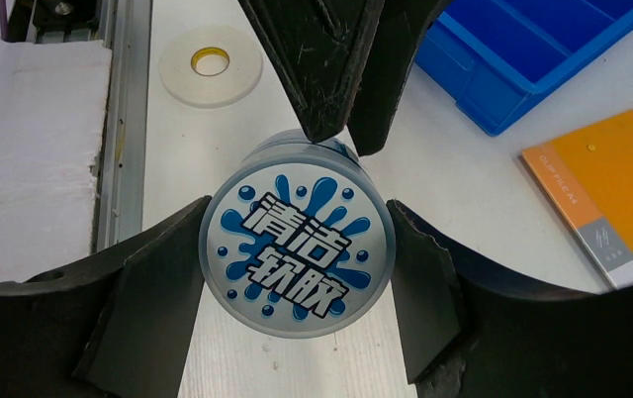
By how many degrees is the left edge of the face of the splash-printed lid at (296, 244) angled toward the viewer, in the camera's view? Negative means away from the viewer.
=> -3
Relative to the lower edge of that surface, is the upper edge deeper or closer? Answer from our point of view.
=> Closer.
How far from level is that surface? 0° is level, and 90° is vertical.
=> 39°.
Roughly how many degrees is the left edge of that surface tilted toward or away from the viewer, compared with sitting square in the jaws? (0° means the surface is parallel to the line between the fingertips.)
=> 0°.
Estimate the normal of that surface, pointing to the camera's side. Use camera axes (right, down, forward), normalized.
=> x=0.00, y=0.28, z=-0.96
